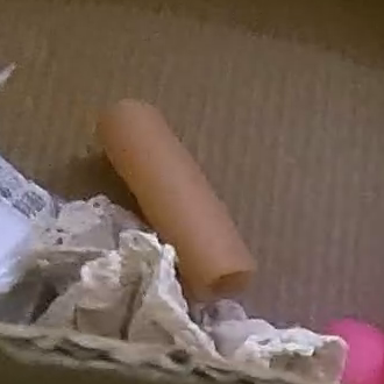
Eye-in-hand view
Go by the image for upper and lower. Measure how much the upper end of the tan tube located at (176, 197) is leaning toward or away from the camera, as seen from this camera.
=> Away from the camera by 27 degrees.
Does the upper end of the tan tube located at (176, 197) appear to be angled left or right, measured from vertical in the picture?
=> Left.
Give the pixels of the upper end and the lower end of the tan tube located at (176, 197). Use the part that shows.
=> (115, 103) and (234, 294)
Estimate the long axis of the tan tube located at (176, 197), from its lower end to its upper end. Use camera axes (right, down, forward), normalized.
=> [-0.45, -0.78, 0.44]
